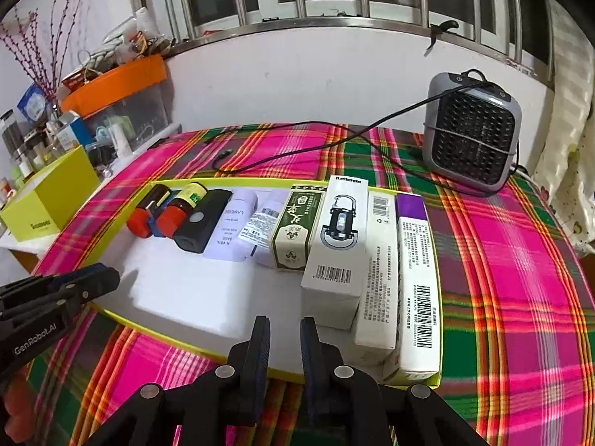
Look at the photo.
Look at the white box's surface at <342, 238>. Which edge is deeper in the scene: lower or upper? upper
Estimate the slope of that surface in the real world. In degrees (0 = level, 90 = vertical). 4°
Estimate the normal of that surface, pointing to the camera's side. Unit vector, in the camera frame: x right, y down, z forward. [-0.01, -0.73, -0.68]
